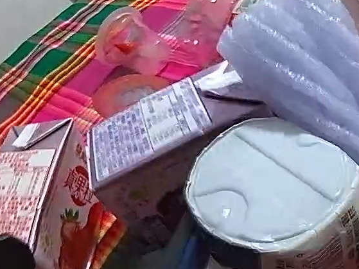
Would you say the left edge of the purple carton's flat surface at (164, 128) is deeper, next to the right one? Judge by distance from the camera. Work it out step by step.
Normal (right, down, forward): x=-0.42, y=-0.64, z=-0.64
Result: Yes

